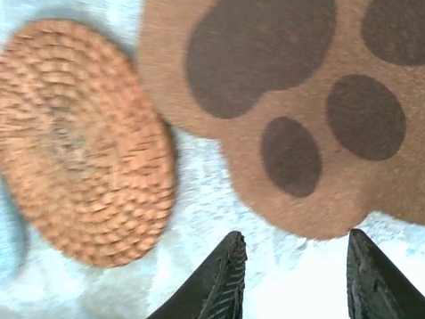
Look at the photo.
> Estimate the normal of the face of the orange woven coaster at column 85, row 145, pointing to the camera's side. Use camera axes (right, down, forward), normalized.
x=-0.55, y=0.31, z=-0.77
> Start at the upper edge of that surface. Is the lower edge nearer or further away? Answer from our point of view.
further away
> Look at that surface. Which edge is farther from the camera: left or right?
left
